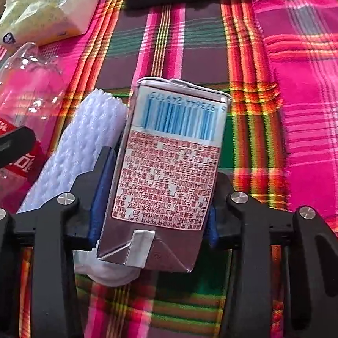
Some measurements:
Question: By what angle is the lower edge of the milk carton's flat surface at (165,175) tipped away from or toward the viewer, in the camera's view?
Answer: away from the viewer by 7°

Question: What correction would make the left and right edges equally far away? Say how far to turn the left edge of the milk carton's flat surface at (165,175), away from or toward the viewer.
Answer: turn it away from the viewer by 3°

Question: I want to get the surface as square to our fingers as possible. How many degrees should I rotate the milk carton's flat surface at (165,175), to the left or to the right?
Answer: turn it to the right by 2°

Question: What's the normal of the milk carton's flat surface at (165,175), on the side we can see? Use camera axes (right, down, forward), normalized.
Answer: [0.06, 0.09, -0.99]

